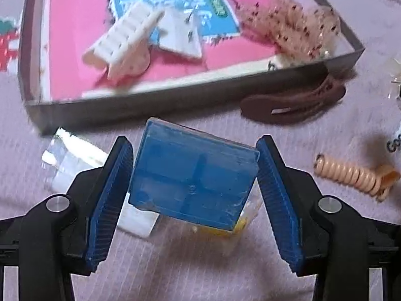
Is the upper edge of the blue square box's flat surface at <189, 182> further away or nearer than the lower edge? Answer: nearer
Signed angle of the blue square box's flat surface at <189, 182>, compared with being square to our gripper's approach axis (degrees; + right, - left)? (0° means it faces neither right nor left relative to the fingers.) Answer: -2
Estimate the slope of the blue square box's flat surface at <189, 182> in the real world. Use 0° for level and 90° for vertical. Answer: 35 degrees
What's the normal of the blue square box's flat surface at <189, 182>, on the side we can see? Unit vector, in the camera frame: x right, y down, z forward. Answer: [0.01, 0.15, -0.99]
